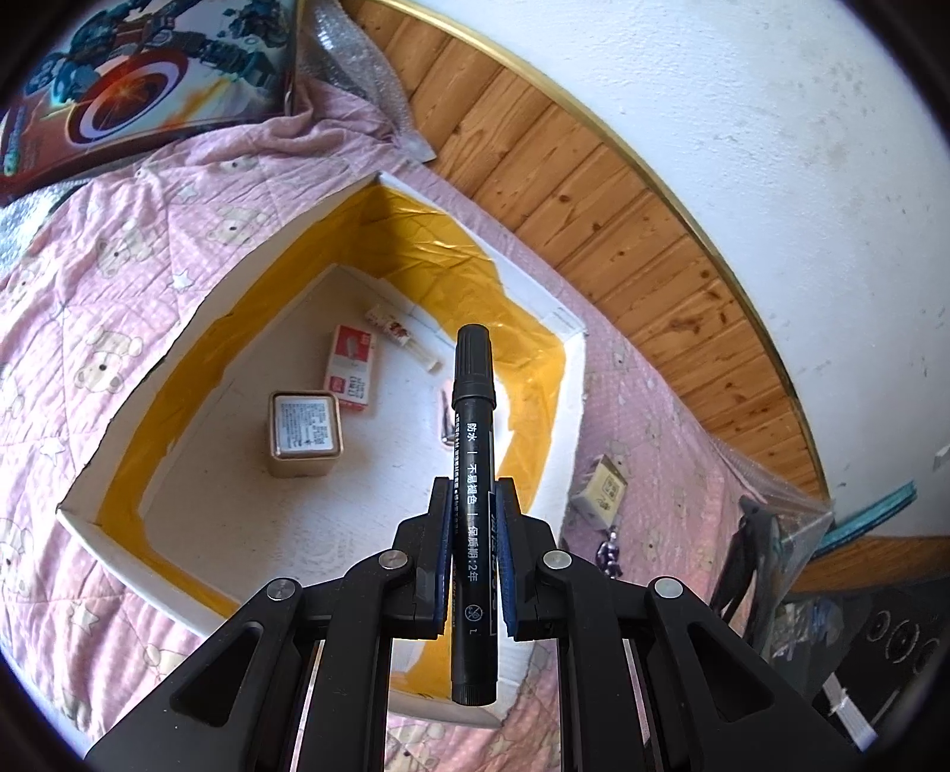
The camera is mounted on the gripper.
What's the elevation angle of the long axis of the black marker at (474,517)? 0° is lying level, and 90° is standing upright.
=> 2°.
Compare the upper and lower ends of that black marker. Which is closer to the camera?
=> The lower end.
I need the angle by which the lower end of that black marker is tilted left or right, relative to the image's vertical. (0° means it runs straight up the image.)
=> 0°.
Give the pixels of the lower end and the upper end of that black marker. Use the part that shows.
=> (472,706) and (475,323)
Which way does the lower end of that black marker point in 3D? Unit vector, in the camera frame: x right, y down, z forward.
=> x=0.00, y=0.85, z=-0.52
